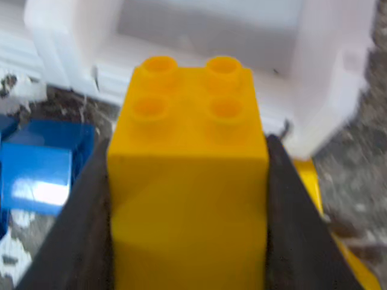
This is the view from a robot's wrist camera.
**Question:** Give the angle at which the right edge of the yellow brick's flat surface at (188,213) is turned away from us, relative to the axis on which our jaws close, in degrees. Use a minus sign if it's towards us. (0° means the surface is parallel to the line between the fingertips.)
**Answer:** 0

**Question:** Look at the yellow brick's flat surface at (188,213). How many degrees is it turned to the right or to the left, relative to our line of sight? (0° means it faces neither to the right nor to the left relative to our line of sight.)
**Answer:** To the right by 2 degrees.

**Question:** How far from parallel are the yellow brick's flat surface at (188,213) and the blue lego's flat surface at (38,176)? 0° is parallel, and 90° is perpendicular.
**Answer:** 9 degrees.

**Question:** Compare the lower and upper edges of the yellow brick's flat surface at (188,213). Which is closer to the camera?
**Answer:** The upper edge.

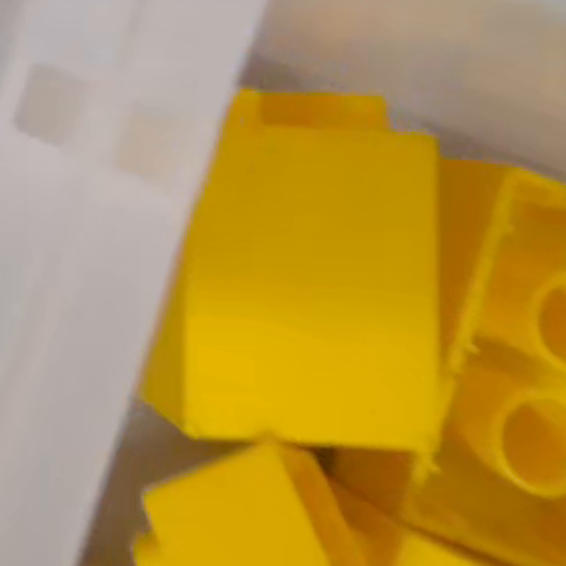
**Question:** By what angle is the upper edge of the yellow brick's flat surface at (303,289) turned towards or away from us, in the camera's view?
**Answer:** Towards us by 8 degrees.

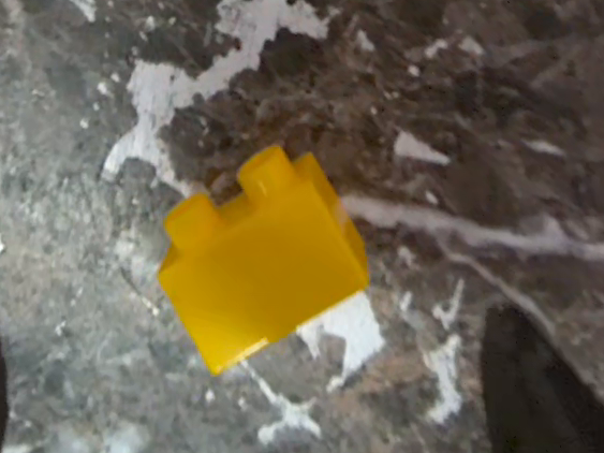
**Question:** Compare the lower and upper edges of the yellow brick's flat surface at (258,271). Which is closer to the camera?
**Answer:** The upper edge.

